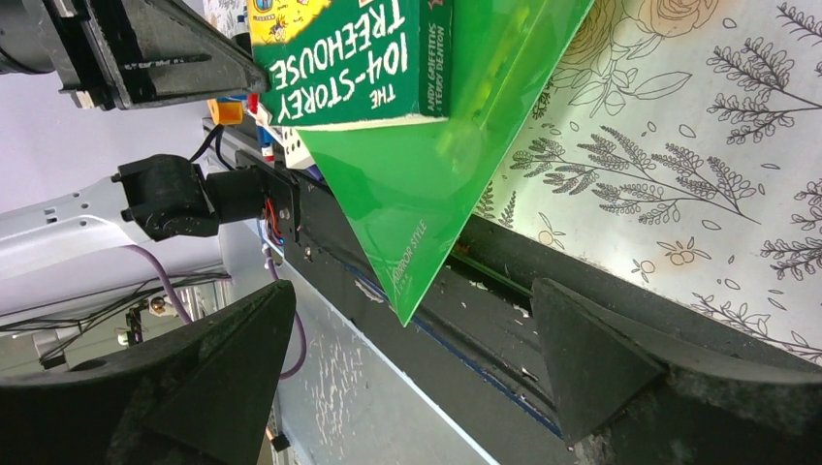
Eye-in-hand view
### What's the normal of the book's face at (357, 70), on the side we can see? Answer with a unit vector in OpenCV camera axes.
(-0.65, 0.12, -0.75)

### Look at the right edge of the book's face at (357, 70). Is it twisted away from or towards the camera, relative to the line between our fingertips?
Towards.

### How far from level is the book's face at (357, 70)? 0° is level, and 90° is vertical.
13 degrees.

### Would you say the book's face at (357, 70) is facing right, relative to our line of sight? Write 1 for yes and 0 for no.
0

